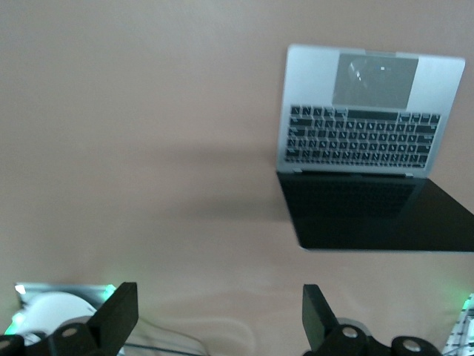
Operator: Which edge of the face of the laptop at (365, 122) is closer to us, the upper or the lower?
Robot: Upper
